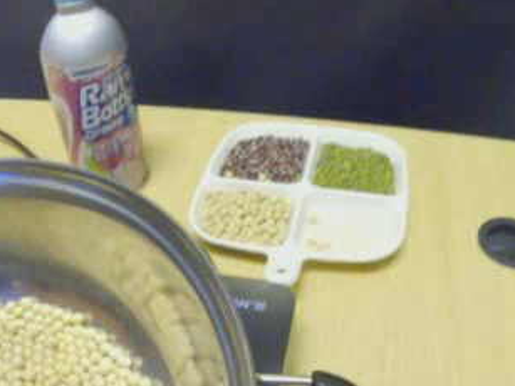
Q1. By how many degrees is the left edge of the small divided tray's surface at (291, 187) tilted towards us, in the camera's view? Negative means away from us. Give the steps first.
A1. Normal (right, down, forward): x=-0.07, y=-0.76, z=-0.64
Result: -2

